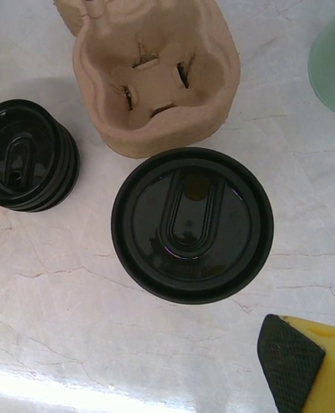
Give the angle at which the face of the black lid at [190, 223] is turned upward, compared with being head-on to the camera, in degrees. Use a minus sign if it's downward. 3
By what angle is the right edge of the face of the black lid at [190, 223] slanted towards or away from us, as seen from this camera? 0 degrees.
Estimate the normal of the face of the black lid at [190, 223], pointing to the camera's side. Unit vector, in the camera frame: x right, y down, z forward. [-0.07, -0.10, -0.99]
